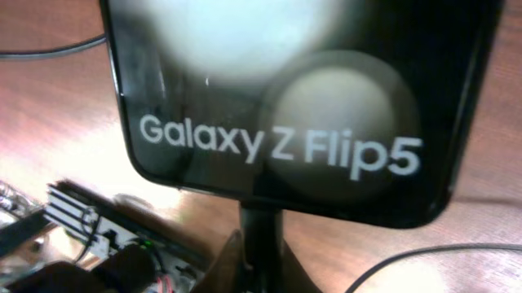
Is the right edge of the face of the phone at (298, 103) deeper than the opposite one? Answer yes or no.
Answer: no
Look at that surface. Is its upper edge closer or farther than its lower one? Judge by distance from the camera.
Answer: closer
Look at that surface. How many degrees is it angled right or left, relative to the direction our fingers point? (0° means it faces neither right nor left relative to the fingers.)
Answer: left by 17 degrees
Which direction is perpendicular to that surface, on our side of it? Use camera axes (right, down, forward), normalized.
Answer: [-0.28, 0.29, -0.92]
